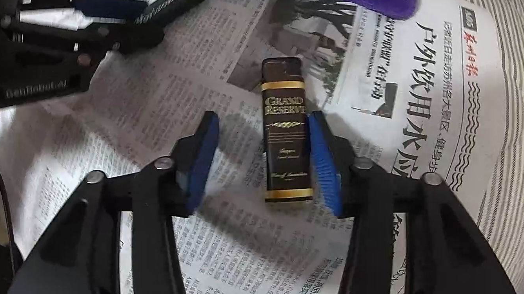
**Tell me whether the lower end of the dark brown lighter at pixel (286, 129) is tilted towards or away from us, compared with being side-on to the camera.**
Towards.

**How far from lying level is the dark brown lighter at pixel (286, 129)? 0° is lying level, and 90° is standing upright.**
0°.

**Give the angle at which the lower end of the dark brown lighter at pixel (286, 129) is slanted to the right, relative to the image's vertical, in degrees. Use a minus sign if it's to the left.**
4

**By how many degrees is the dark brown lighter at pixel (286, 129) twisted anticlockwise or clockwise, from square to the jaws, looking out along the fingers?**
4° anticlockwise.

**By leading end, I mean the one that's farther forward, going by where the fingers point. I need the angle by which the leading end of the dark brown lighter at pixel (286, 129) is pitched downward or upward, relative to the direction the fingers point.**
46° up.

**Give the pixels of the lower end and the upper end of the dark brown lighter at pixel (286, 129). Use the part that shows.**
(291, 201) and (280, 57)

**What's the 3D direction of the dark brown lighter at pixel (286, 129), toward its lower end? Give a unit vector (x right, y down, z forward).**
(0.05, 0.99, -0.14)

